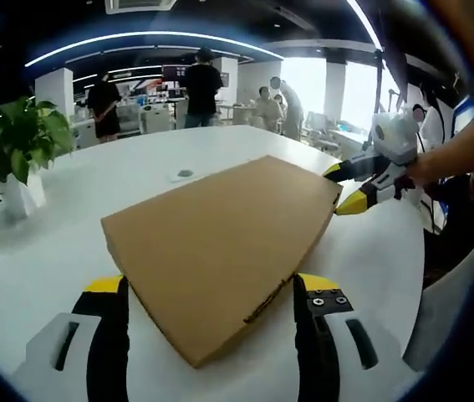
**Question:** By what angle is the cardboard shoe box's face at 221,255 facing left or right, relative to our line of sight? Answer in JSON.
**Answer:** {"direction": "right", "degrees": 5}

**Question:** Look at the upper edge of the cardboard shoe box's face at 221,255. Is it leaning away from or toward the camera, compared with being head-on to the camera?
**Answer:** Away.

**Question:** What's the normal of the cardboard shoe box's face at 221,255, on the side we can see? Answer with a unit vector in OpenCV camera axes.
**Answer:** (0.11, -0.82, -0.56)

